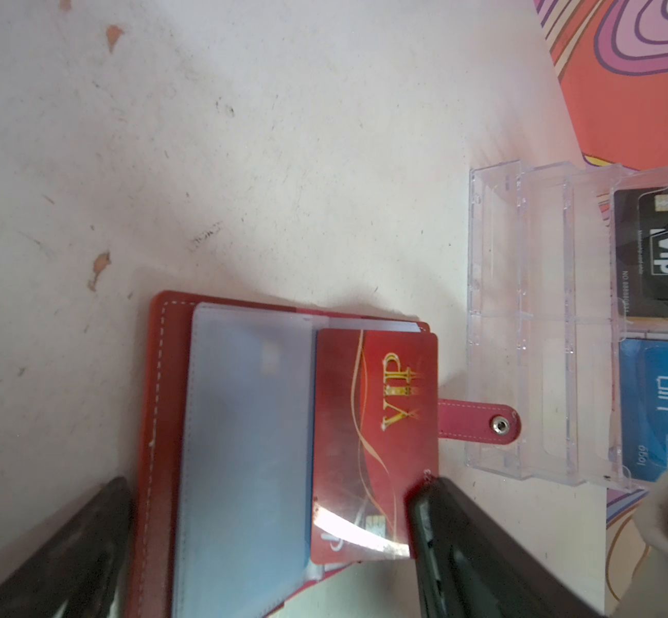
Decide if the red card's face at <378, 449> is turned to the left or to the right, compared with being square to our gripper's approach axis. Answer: right
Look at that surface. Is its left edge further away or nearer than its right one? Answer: nearer
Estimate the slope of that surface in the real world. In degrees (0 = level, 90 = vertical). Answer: 28 degrees
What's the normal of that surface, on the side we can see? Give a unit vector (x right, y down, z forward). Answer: [0.34, -0.05, -0.94]
